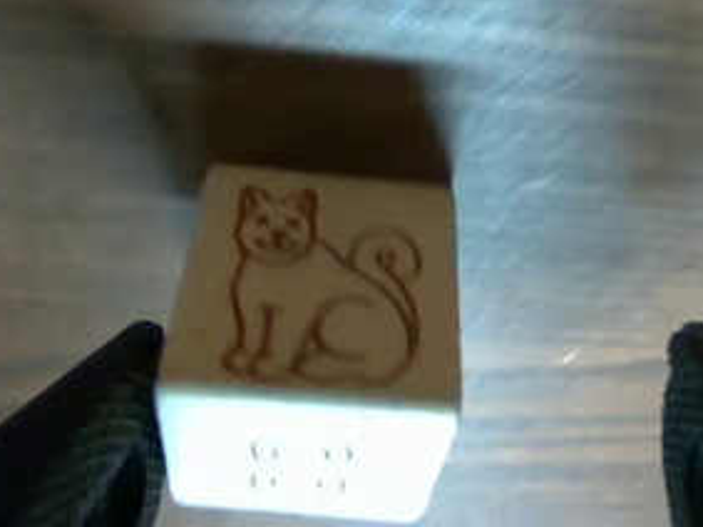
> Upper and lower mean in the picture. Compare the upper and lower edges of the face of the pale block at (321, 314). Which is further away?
upper
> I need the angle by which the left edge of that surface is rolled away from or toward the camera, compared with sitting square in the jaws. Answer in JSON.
{"direction": "toward", "degrees": 6}
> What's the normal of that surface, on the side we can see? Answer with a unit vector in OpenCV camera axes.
x=0.06, y=-0.49, z=-0.87
